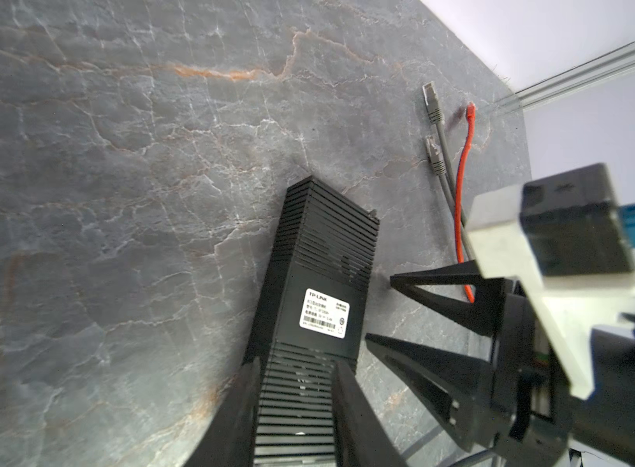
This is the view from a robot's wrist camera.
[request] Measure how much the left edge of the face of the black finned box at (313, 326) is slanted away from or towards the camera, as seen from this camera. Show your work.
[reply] Normal (right, down, forward): [0.64, -0.10, -0.76]
Result: 39 degrees towards
